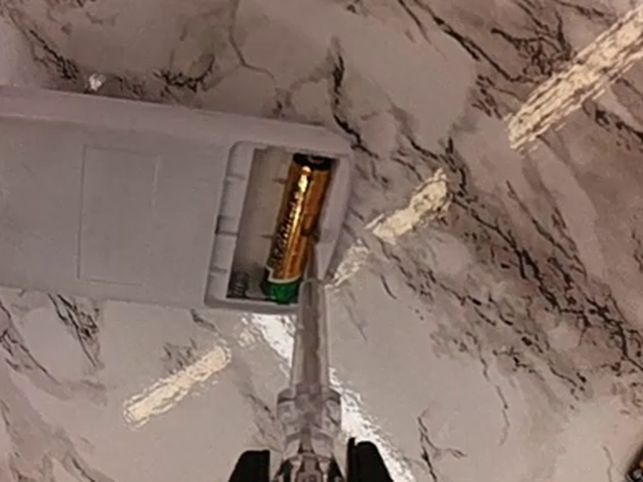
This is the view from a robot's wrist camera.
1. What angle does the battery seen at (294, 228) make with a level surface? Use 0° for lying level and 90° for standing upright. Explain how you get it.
Ends: upper (313, 155); lower (275, 302)
Axis, lower to upper (right, down, forward): (0.25, -0.89, -0.39)
Up: (-0.26, 0.16, -0.95)
Result: 10°.
